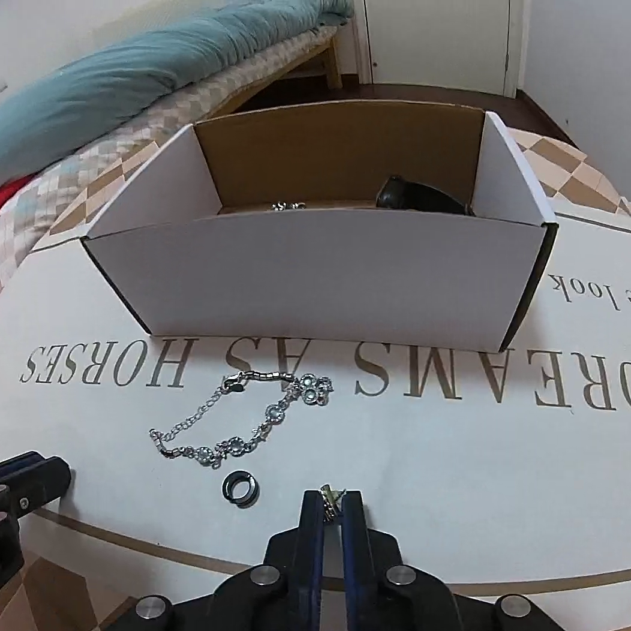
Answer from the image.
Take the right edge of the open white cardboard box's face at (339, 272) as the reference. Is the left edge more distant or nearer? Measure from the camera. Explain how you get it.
Normal (right, down, forward): x=-0.17, y=0.77, z=-0.61
Result: more distant
